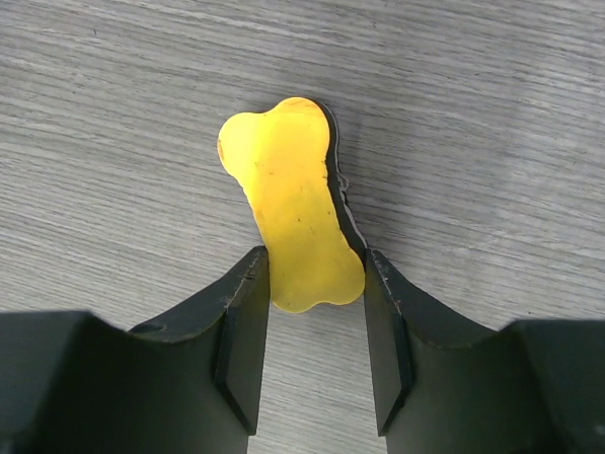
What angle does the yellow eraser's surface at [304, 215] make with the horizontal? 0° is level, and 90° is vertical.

6 deg

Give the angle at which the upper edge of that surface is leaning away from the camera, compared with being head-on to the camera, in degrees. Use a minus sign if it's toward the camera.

-15

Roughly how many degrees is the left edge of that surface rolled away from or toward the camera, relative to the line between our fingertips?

3 deg away from the camera

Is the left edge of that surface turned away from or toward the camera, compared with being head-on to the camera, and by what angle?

6 deg away from the camera

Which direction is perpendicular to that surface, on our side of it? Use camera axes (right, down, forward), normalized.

(-0.10, 0.29, -0.95)

